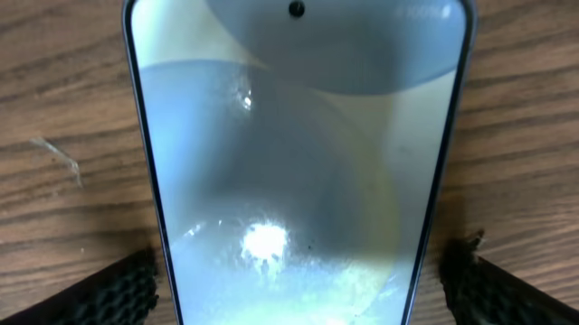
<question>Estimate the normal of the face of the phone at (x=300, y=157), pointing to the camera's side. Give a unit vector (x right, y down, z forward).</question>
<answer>x=-0.01, y=0.39, z=-0.92</answer>
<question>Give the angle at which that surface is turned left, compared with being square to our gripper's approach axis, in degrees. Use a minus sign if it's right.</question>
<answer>0</answer>
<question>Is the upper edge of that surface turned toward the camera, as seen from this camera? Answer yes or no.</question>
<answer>Yes.</answer>
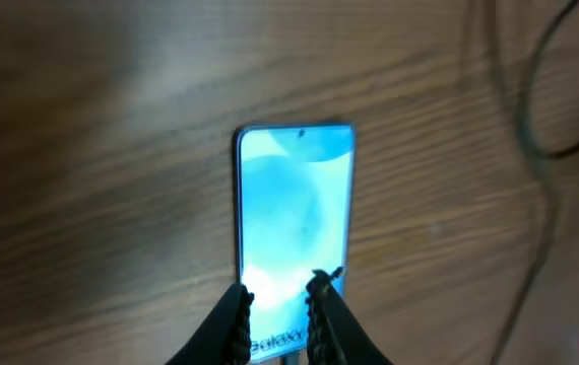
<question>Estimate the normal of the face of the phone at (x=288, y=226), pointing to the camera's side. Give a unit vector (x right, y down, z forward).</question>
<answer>x=0.43, y=0.27, z=-0.86</answer>
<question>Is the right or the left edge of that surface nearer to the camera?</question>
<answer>The left edge.</answer>
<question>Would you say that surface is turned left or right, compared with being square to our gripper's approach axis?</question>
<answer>Right.</answer>
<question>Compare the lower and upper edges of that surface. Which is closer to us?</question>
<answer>The upper edge.</answer>
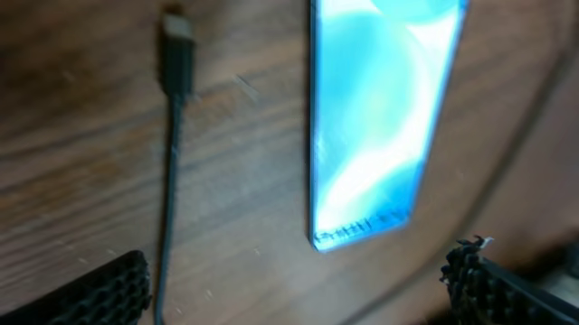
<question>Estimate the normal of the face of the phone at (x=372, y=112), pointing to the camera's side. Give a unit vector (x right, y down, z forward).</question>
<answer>x=0.32, y=0.52, z=-0.79</answer>
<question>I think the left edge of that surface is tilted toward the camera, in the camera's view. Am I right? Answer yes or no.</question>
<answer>Yes.</answer>
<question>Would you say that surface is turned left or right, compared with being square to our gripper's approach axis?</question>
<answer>Right.</answer>
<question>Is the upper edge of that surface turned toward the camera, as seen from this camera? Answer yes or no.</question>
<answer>Yes.</answer>
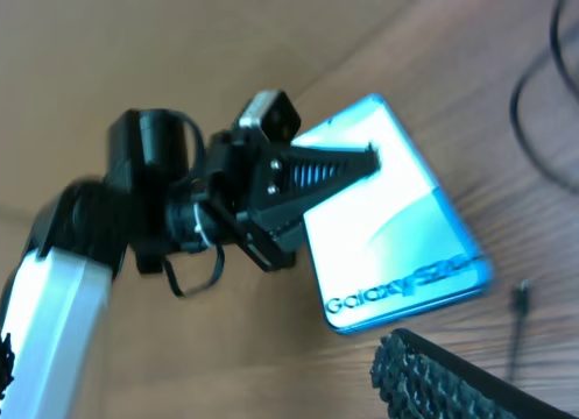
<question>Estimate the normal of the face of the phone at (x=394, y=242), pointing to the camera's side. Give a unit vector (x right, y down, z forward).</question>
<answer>x=-0.47, y=-0.52, z=-0.72</answer>
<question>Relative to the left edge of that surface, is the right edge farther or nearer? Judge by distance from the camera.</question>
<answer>Nearer.</answer>
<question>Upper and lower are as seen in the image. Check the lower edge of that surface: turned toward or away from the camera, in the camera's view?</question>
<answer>Toward the camera.</answer>
